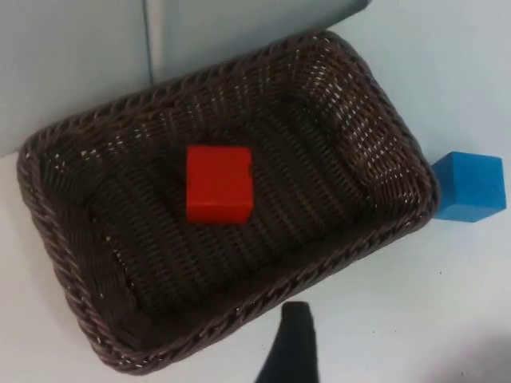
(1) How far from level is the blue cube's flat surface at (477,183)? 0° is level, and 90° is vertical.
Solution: 1°
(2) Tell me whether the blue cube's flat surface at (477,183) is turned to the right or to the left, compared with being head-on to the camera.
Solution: to the right
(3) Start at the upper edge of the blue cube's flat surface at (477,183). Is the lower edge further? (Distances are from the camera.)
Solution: nope
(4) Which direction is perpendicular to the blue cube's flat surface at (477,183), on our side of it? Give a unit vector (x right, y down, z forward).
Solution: x=0.16, y=-0.30, z=-0.94
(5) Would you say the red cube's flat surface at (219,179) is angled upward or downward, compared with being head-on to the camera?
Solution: upward
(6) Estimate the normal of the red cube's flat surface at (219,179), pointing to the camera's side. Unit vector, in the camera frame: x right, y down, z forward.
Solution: x=0.13, y=-0.32, z=-0.94
